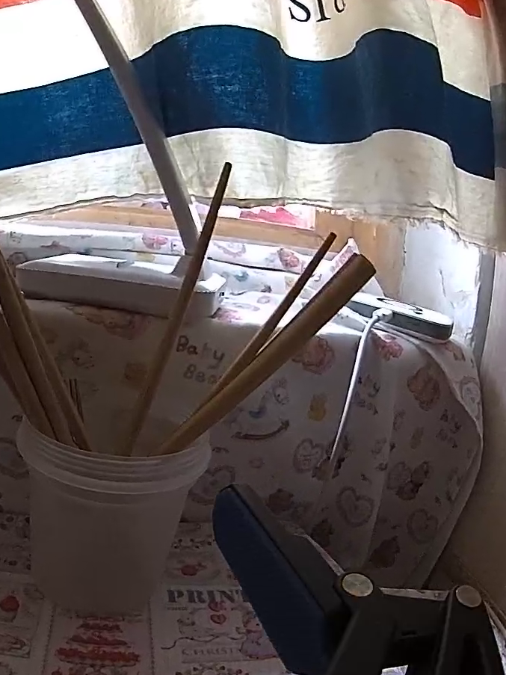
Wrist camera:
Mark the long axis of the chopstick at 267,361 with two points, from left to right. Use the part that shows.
159,456 and 367,259

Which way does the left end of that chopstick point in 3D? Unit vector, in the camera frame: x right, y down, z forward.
[-0.67, 0.64, 0.38]

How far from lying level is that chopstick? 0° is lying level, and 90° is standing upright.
53 deg.

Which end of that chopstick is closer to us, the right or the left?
The right end.

